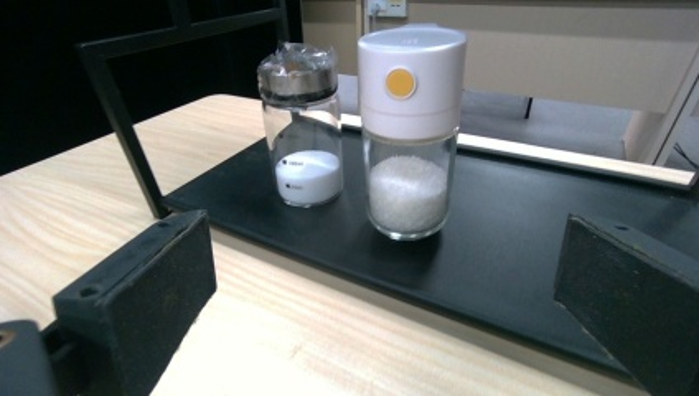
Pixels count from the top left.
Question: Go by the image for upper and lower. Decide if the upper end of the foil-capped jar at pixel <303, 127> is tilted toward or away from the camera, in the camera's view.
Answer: Toward

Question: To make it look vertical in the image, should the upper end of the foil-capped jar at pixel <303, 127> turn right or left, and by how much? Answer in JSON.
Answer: {"turn": "right", "degrees": 6}

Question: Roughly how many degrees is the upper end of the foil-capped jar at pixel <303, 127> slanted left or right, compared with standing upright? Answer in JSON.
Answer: {"direction": "right", "degrees": 2}

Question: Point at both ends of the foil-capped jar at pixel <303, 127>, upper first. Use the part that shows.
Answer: <294, 41> and <311, 206>

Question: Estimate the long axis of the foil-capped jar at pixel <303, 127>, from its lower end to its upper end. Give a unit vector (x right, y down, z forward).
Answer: x=-0.03, y=-0.85, z=-0.53

